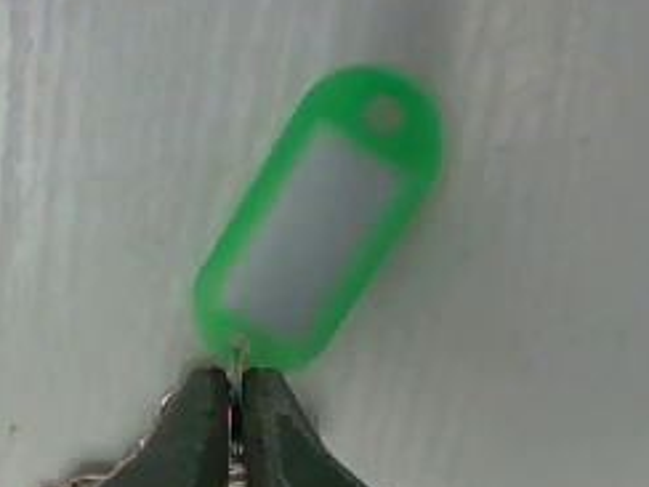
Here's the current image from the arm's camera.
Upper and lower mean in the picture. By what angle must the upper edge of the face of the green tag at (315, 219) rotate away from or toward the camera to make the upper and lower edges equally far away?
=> Turn it 21° away from the camera.
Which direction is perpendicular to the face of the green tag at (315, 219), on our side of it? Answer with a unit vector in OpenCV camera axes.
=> x=-0.01, y=0.37, z=-0.93
